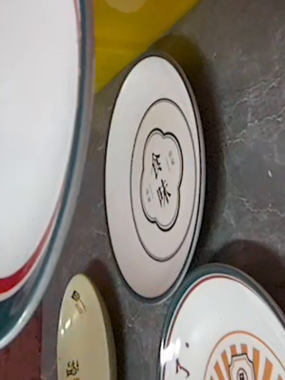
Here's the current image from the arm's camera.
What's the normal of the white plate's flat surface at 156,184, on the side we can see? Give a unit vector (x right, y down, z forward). (-0.91, 0.00, -0.42)
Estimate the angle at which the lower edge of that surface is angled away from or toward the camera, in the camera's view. 1 degree toward
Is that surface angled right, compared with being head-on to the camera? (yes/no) No
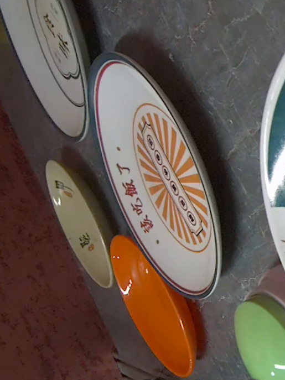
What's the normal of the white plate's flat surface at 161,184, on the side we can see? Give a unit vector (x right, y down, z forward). (-0.90, 0.31, -0.30)
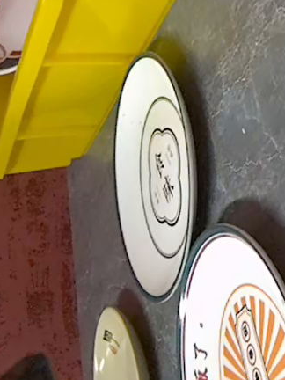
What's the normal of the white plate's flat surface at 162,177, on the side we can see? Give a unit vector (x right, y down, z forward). (-0.94, 0.09, -0.32)
